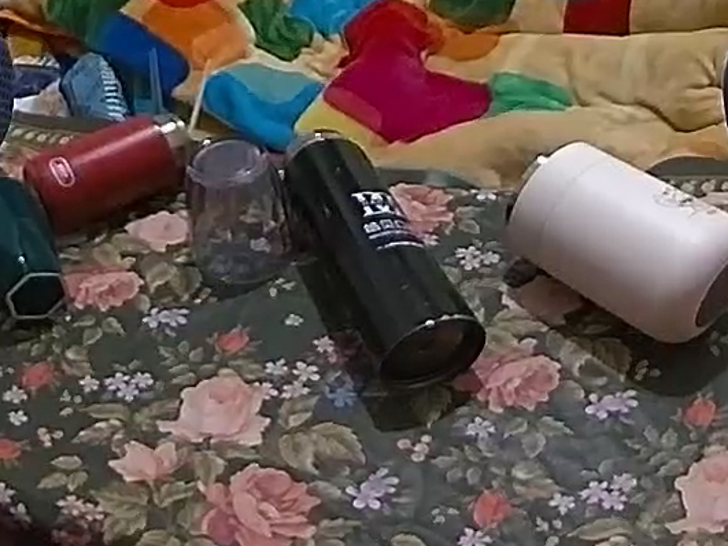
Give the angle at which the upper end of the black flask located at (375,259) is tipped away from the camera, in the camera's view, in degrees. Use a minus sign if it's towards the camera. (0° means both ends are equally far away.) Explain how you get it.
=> Ends: upper (309,133); lower (444,381)
Axis, lower to upper (right, down, forward): [-0.33, -0.69, 0.65]
Result: 42
